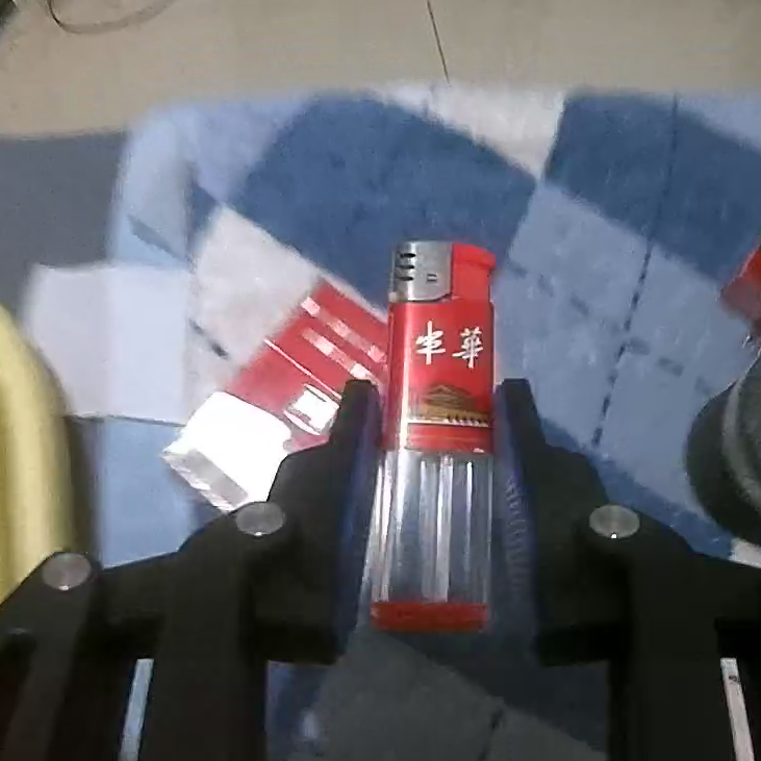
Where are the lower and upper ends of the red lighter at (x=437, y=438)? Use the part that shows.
(x=424, y=633) and (x=448, y=240)

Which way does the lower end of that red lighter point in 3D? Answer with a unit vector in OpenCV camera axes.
(-0.09, 0.97, -0.24)

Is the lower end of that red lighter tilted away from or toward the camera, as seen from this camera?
toward

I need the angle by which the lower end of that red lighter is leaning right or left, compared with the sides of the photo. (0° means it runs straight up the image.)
4 degrees left

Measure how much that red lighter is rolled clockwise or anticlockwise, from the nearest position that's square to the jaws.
5 degrees clockwise

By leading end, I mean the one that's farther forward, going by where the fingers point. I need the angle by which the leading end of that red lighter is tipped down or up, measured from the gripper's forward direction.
47 degrees up

